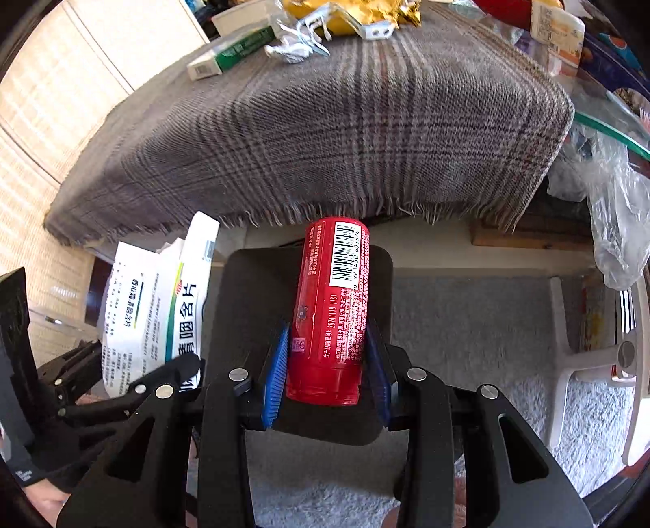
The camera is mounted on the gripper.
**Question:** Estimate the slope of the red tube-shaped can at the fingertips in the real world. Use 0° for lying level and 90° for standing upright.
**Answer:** 0°

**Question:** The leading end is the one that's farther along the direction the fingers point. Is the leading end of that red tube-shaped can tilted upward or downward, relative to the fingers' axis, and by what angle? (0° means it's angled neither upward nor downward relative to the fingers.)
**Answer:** 56° up

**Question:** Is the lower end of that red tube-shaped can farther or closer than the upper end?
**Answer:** closer

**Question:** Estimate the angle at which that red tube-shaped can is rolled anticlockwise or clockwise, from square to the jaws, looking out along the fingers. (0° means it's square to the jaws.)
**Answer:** 5° clockwise

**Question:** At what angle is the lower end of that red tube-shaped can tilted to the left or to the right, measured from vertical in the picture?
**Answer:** 4° left

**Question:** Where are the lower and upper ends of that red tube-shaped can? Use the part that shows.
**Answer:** column 321, row 405 and column 334, row 216

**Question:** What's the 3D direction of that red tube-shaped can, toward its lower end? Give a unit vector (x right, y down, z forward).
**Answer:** x=-0.07, y=0.94, z=-0.34

